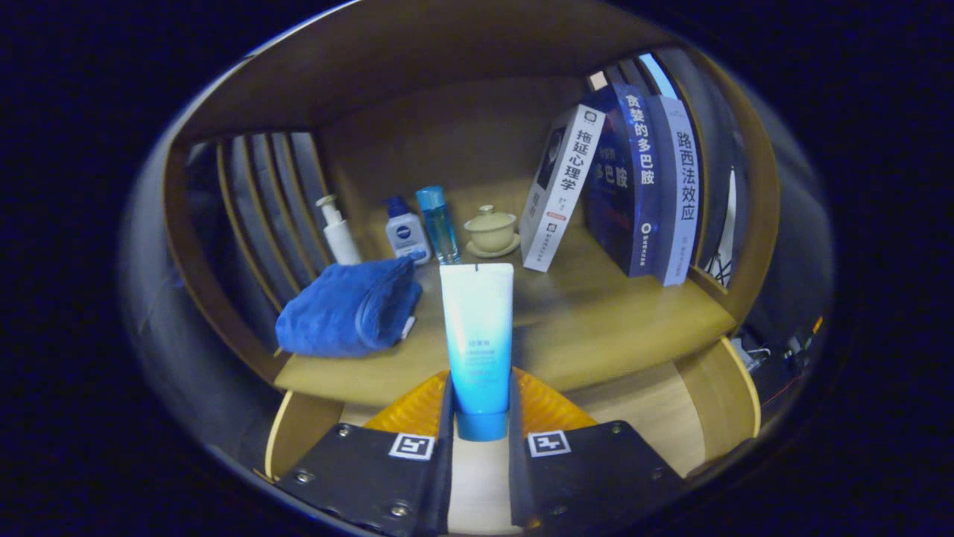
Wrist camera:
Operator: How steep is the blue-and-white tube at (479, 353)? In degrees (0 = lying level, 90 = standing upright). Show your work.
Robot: Ends: lower (484, 442); upper (476, 263)
Axis, upper to lower (right, down, forward): (0.03, 1.00, -0.06)
Up: (-0.21, -0.84, -0.49)
Result: 55 degrees.
